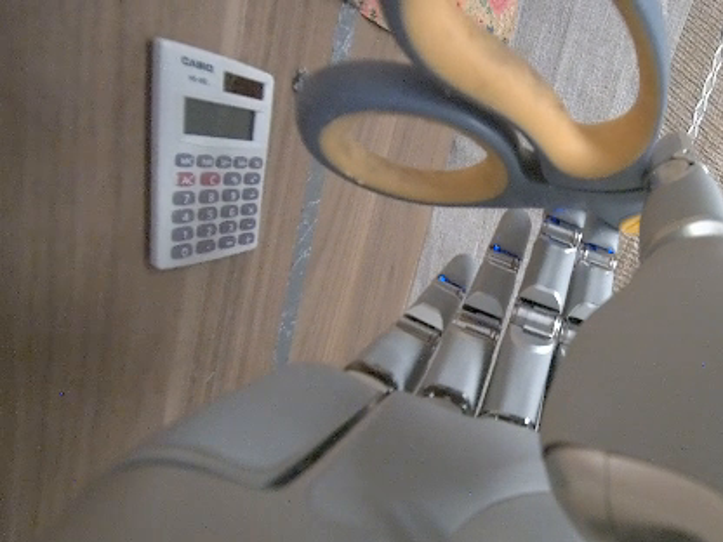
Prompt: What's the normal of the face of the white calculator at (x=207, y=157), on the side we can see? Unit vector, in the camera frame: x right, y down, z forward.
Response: [0.85, 0.32, -0.42]

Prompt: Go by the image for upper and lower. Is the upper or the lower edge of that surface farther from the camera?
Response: The lower edge

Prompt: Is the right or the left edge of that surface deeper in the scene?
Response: The right edge

